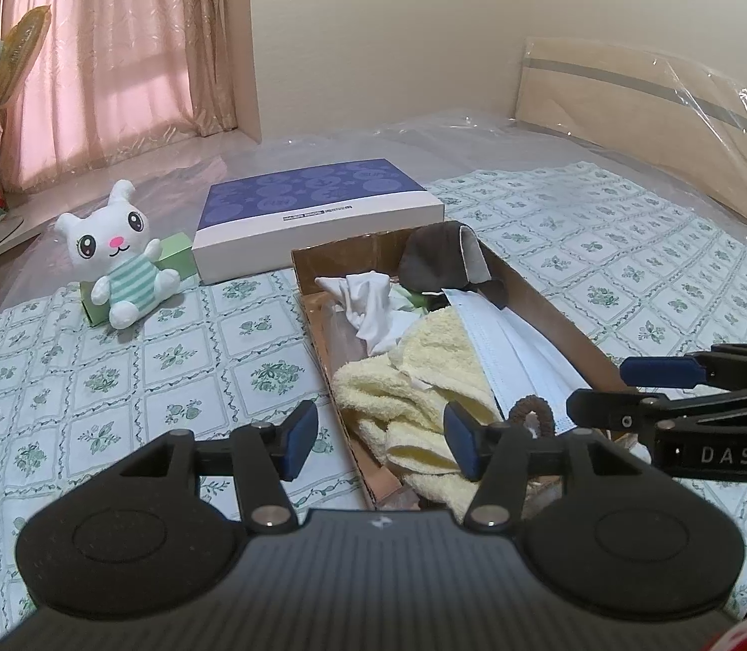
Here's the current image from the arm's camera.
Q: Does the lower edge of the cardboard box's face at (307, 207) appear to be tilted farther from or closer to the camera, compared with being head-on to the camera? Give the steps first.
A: Normal (right, down, forward): x=-0.03, y=-0.75, z=-0.66
Result: closer to the camera
